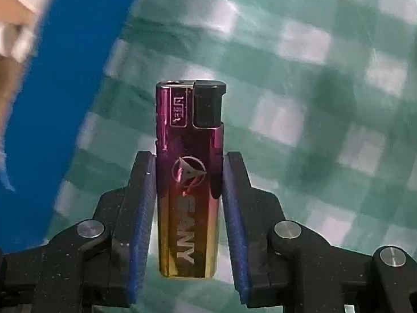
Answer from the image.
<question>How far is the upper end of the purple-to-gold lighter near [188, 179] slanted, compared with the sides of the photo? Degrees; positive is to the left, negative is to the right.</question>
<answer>0</answer>
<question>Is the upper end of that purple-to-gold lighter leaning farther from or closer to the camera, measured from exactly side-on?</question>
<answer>Closer</answer>
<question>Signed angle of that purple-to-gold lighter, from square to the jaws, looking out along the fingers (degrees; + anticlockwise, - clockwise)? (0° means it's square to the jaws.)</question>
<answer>0</answer>
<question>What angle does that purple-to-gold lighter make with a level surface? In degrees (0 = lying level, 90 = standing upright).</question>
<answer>4 deg</answer>
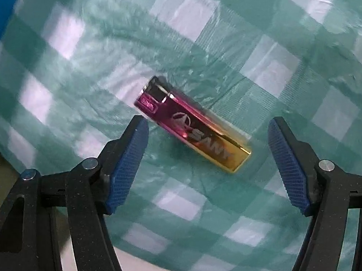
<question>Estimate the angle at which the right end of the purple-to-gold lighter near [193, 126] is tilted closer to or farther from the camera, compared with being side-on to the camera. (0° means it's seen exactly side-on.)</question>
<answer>10 deg farther</answer>
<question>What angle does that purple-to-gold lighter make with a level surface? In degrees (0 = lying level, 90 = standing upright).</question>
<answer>1 deg</answer>
